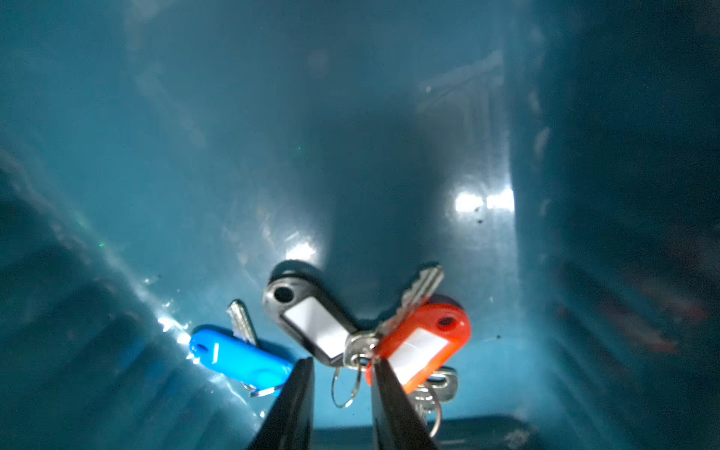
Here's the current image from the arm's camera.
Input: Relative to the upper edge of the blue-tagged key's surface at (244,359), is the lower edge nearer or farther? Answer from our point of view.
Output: farther
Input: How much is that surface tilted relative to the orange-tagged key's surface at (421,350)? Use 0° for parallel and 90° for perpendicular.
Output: 6°
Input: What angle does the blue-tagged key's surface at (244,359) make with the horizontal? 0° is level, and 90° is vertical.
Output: 10°
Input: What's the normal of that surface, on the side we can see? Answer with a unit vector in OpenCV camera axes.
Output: (-0.02, 0.34, -0.94)
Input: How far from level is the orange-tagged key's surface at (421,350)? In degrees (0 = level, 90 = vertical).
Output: 5°
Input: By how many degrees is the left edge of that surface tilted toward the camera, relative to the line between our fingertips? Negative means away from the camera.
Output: -6
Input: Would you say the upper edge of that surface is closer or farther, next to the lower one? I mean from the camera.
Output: closer
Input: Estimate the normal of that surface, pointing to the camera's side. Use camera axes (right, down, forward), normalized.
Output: (-0.08, 0.42, -0.91)
